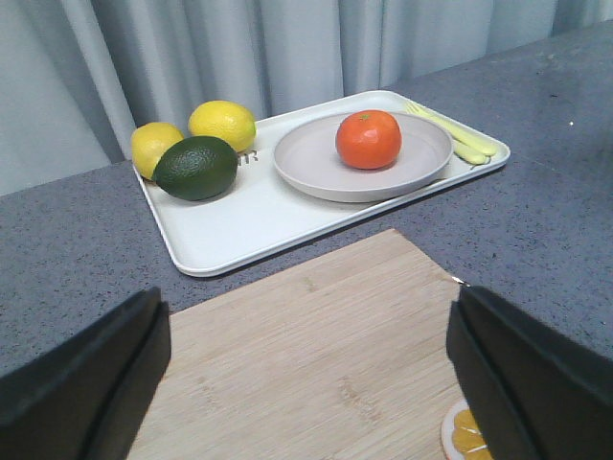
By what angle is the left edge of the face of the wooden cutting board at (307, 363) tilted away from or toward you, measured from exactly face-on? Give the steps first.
Normal (right, down, forward): x=-0.08, y=-0.81, z=-0.59
Result: away from me by 5°

